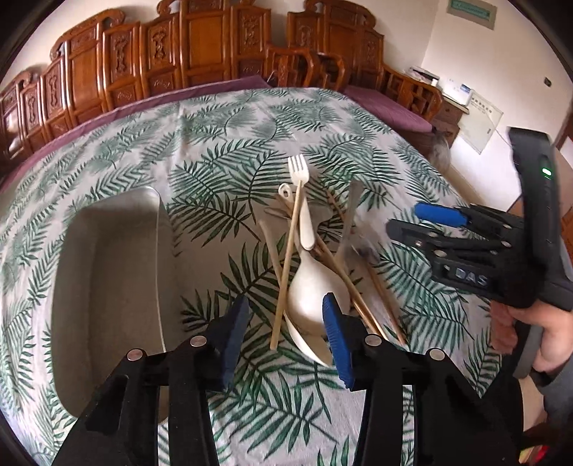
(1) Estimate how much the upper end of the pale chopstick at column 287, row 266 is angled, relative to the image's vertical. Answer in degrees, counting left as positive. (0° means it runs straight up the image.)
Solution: -9
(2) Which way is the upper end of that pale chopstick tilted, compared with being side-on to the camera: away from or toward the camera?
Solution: Away.
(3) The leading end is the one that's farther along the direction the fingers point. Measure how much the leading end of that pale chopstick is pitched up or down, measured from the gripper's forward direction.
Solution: Up by 39 deg.
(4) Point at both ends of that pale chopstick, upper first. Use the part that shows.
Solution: column 300, row 181 and column 272, row 350
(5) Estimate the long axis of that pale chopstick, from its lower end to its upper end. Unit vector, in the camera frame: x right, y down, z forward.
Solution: x=0.14, y=-0.77, z=0.62
